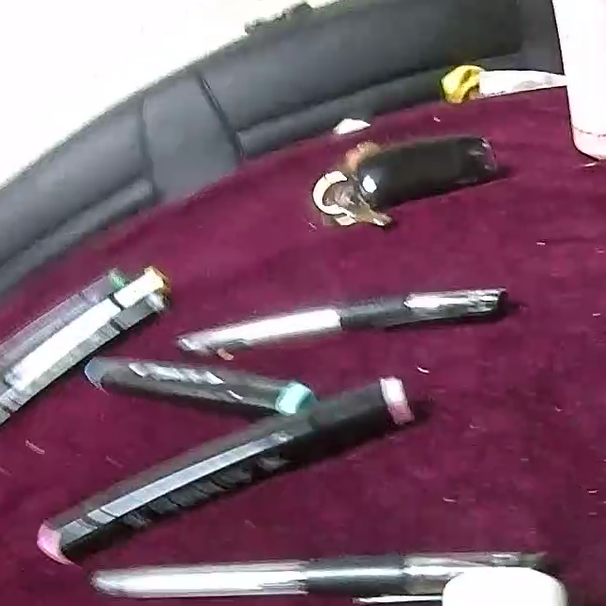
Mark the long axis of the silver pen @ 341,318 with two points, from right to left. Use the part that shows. 505,303 and 178,348
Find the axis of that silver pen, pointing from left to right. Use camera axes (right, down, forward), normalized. (0.87, -0.13, -0.48)
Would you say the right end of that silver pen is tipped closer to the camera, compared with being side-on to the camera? yes
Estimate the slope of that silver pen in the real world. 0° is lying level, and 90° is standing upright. 0 deg
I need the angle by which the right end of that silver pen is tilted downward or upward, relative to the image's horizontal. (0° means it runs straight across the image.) 8 deg up
